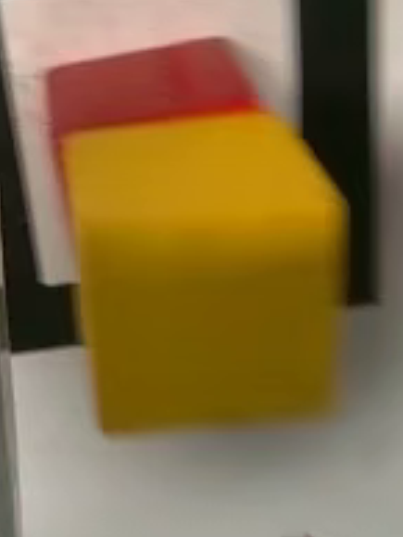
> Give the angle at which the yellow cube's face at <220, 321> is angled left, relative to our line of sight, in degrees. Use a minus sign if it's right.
-10
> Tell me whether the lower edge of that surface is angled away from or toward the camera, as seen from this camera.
away from the camera
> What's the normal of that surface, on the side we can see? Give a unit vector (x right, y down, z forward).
(0.14, 0.47, -0.87)
